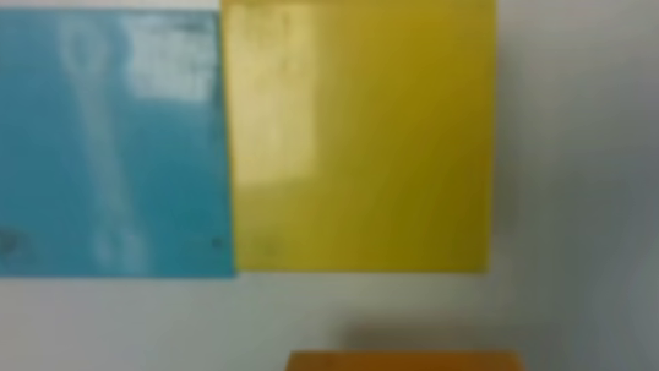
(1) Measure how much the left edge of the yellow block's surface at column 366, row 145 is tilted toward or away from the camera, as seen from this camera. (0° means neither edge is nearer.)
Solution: 3° toward.
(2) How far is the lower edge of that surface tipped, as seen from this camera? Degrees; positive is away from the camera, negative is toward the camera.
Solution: 5
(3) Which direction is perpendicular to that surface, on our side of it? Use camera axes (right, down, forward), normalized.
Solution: (0.01, 0.14, -0.99)
